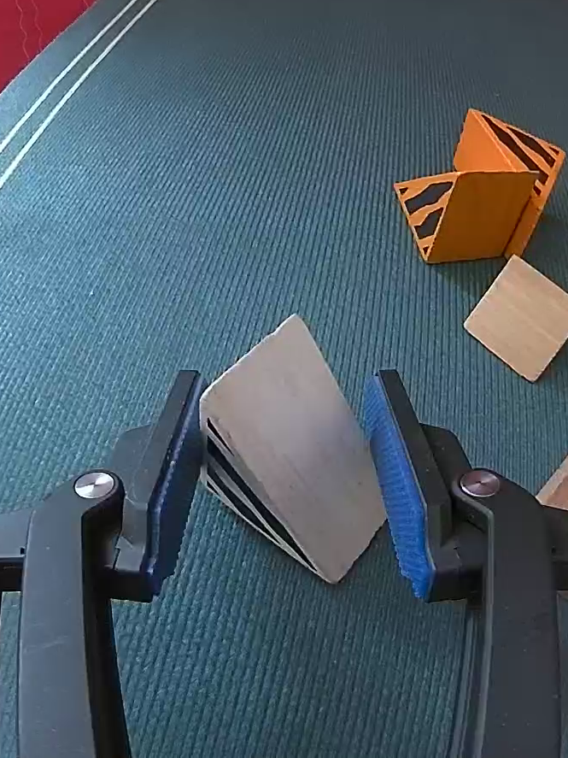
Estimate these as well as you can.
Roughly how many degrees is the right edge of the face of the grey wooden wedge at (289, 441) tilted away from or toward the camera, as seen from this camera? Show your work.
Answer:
Normal (right, down, forward): x=0.62, y=0.09, z=-0.78
Result: 40° away from the camera
